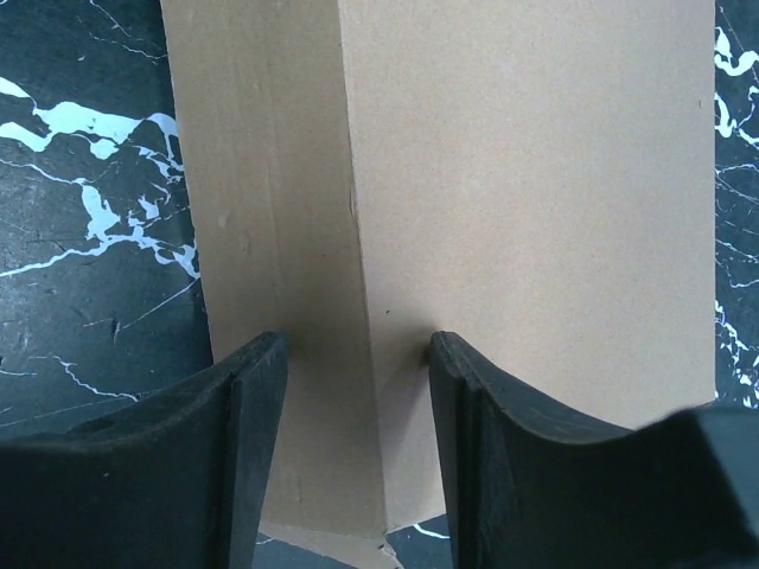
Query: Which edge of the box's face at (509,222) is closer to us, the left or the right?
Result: the left edge
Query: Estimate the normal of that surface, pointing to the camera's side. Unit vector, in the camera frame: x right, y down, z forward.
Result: x=0.45, y=0.05, z=-0.89
